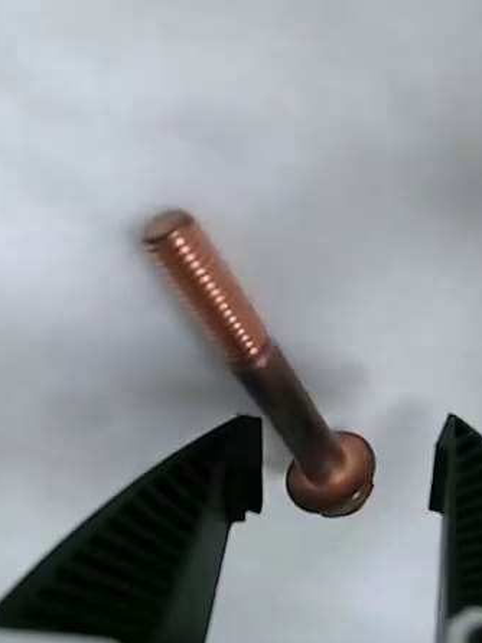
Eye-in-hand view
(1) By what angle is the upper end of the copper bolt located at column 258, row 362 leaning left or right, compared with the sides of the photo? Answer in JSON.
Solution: {"direction": "left", "degrees": 33}
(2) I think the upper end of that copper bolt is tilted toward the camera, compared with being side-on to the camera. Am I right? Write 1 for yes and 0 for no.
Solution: 1
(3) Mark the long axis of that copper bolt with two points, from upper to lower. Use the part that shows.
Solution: column 160, row 213 and column 355, row 511
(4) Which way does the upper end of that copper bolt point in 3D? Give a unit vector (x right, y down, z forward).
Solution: (-0.46, -0.71, -0.53)
